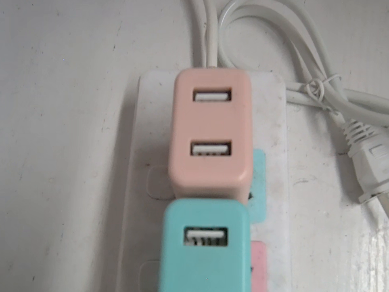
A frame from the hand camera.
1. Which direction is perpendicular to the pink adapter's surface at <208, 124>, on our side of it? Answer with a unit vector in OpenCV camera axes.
x=-0.09, y=-0.50, z=-0.86
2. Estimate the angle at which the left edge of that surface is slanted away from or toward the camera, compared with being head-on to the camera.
3° away.
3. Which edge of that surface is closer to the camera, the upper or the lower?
Lower.
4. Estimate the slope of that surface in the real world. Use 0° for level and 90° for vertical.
3°.
